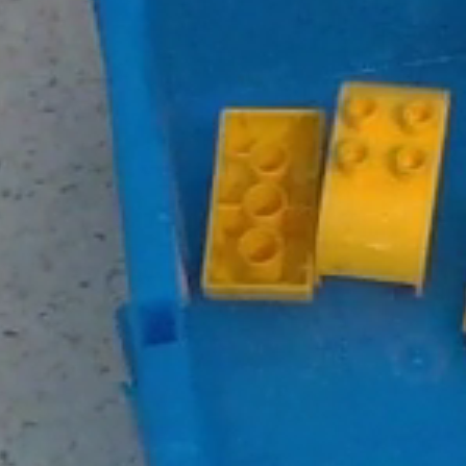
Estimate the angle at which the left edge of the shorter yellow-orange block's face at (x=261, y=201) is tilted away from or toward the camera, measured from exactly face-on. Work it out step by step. Normal (right, down, forward): [-0.11, -0.51, -0.85]
Result: Away from the camera by 6 degrees.
